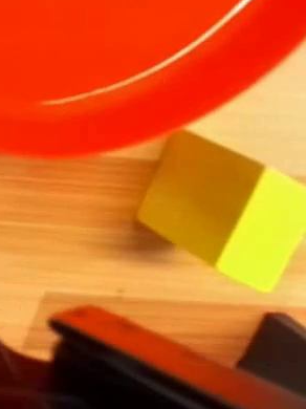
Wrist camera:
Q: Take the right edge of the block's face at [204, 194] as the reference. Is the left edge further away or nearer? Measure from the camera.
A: further away
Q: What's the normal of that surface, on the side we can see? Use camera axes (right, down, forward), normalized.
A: x=-0.73, y=-0.09, z=-0.68
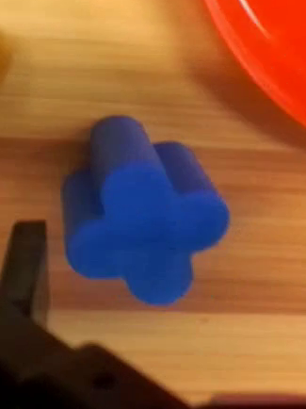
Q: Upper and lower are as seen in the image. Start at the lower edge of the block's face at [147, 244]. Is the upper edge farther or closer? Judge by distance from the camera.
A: closer
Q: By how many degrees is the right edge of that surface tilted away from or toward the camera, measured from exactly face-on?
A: 10° away
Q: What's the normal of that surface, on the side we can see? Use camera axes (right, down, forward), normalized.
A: x=0.17, y=0.39, z=-0.91
